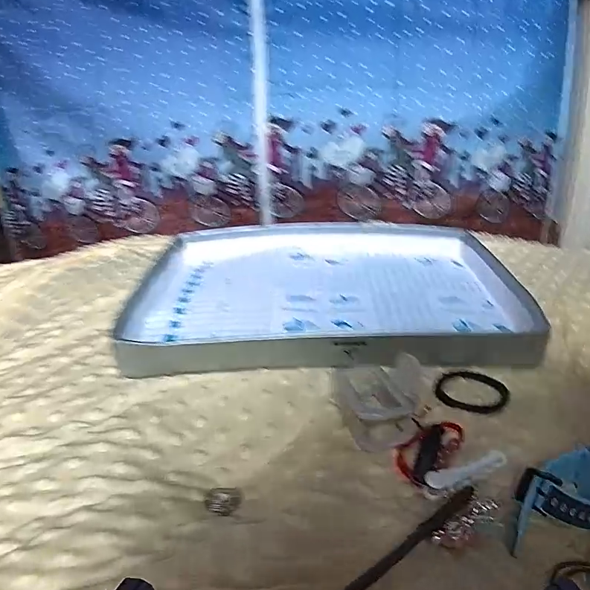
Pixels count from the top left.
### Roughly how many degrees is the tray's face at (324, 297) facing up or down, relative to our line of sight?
62° up

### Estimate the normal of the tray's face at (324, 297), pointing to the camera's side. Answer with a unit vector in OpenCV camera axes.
[-0.02, -0.88, -0.47]

